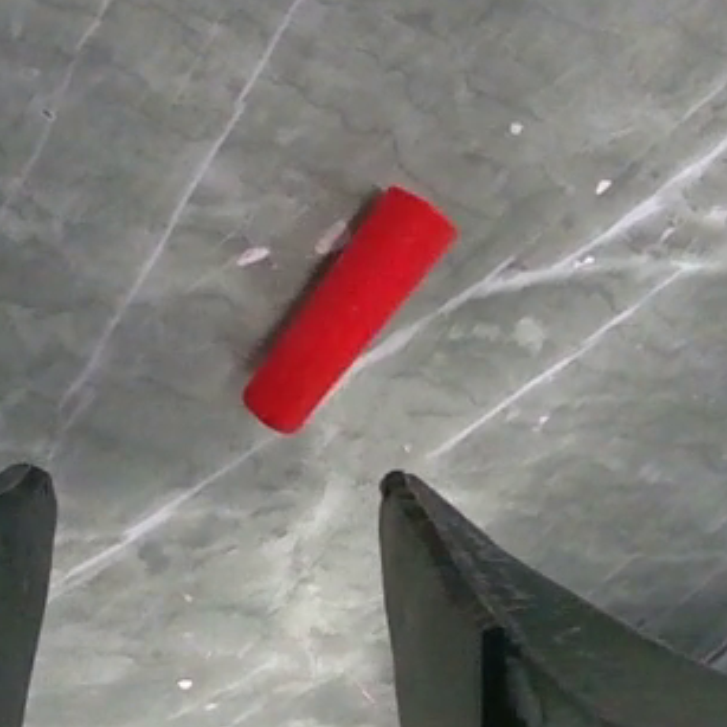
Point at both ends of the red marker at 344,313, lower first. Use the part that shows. 261,421 and 429,203
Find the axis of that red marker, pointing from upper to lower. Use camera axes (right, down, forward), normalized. (-0.60, 0.76, 0.26)
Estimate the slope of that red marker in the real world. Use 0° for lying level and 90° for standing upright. 1°
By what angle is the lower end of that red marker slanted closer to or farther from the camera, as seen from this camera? Farther by 14°
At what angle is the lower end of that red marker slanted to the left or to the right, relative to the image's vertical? Left by 38°
